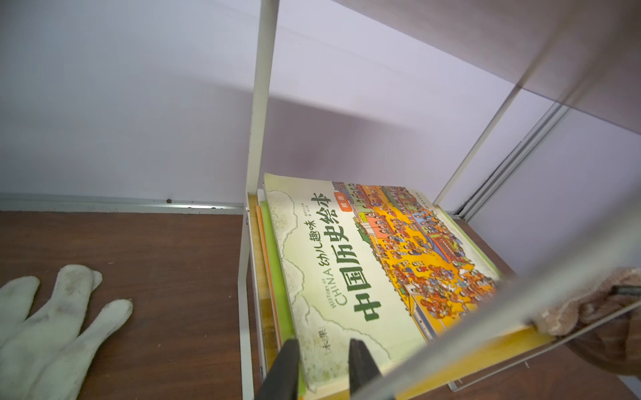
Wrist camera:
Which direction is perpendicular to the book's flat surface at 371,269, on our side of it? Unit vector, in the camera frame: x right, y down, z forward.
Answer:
(0.27, -0.76, -0.59)
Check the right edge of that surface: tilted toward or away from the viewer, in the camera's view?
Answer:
Away.
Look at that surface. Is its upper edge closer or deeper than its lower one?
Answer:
Deeper.
